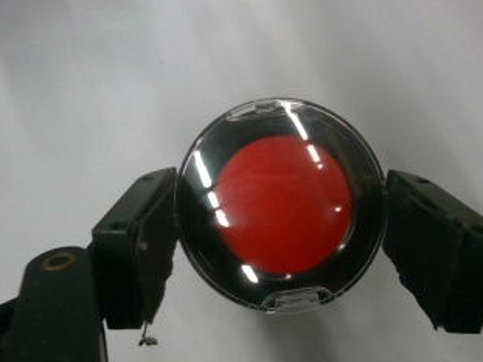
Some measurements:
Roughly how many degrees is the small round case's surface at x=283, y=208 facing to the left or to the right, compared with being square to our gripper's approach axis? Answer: 2° to the left.
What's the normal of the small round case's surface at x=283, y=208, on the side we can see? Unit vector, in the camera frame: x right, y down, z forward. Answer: x=-0.04, y=-0.05, z=-1.00
